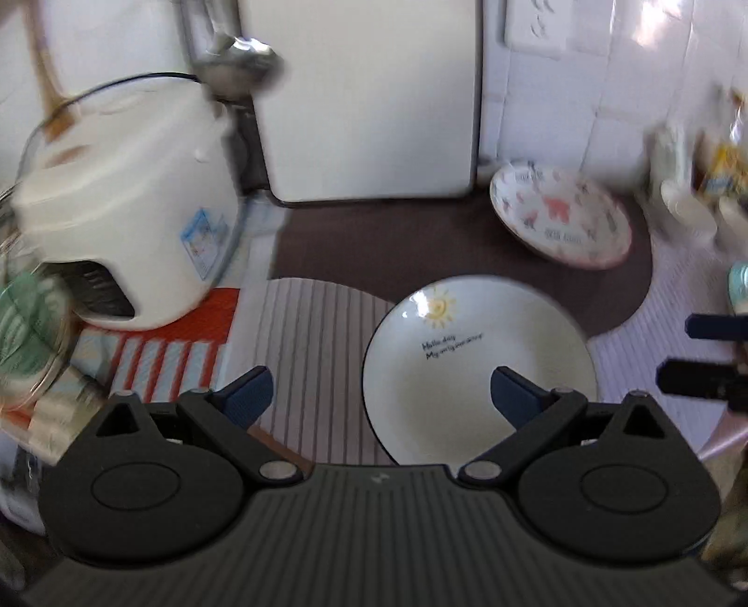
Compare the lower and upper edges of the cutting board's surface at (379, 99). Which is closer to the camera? The upper edge
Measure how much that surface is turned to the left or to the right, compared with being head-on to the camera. 0°
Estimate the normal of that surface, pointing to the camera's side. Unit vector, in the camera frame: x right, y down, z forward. (-0.01, 0.72, -0.70)
